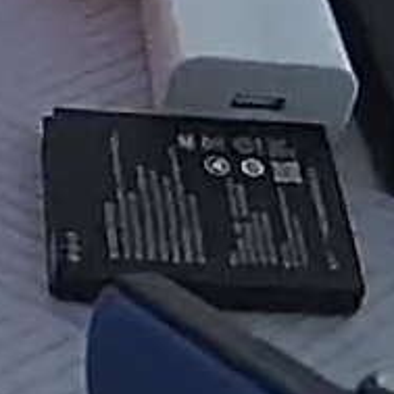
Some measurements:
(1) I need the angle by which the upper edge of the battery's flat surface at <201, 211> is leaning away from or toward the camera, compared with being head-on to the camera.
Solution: 47 degrees away from the camera
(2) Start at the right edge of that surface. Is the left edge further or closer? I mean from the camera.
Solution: closer
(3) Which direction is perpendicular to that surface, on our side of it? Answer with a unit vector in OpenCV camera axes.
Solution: x=0.21, y=-0.72, z=-0.67
